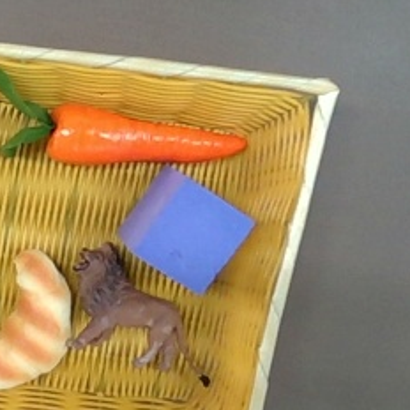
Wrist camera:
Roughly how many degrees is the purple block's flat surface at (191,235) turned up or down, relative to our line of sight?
8° down
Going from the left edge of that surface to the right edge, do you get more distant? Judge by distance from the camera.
Yes
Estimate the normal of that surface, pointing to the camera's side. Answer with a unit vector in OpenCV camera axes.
x=0.21, y=0.10, z=-0.97
